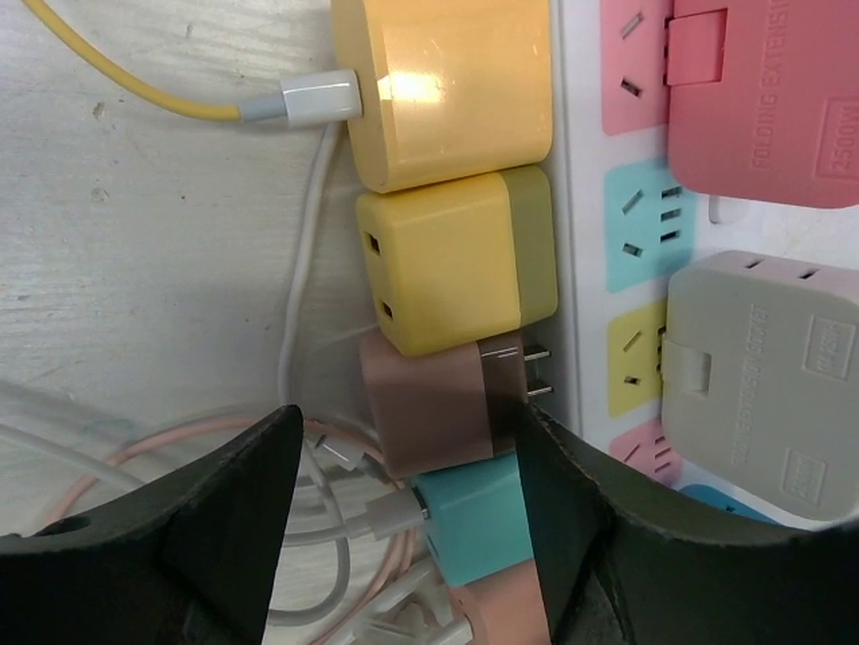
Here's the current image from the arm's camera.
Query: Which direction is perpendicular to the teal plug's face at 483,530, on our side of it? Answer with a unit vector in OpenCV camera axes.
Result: [0.27, 0.31, -0.91]
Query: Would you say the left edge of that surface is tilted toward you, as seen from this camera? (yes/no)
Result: yes
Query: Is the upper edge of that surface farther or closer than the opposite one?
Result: closer
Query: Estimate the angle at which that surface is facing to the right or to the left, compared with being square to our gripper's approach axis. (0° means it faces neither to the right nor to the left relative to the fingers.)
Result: 18° to the right
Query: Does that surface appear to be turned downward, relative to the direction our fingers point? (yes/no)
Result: no
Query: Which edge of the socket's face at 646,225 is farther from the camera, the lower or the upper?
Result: the lower edge
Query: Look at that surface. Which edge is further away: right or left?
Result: the right edge
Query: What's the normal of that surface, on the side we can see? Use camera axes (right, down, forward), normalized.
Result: [0.36, 0.33, -0.88]
